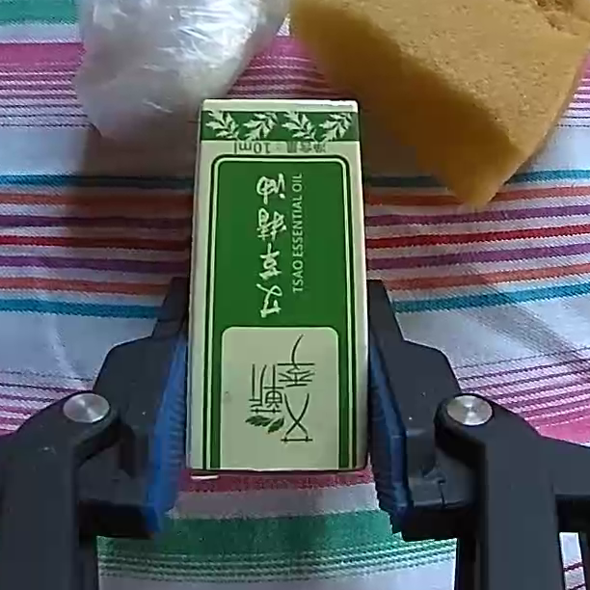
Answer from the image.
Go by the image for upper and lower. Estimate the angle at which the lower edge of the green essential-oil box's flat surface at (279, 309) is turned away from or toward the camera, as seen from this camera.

7° toward

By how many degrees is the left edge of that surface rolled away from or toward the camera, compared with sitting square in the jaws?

2° away

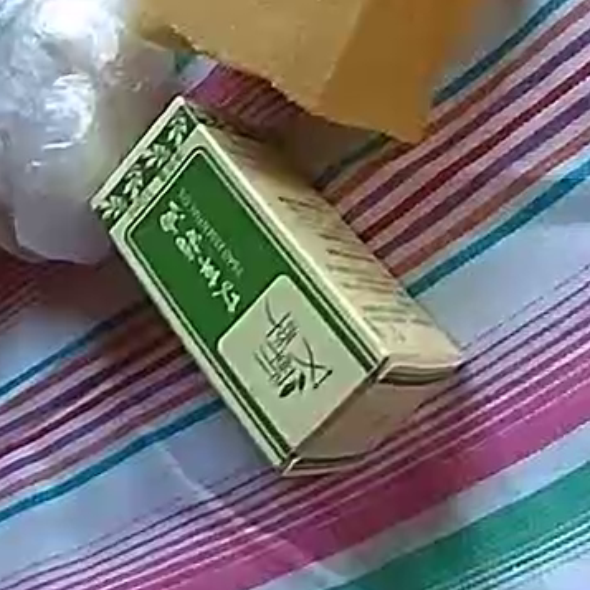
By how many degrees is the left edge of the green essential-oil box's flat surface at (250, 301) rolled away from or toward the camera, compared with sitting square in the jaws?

34° away

